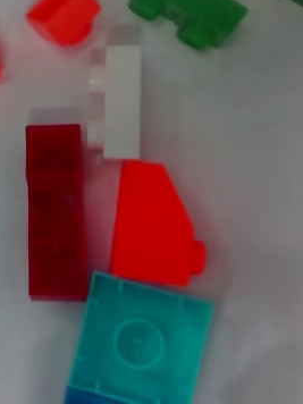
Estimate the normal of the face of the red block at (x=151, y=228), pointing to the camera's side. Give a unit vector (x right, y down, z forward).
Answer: x=0.06, y=-0.02, z=-1.00
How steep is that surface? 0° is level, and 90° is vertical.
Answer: 4°.
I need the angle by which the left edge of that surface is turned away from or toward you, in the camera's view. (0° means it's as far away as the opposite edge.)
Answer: Toward by 4°.
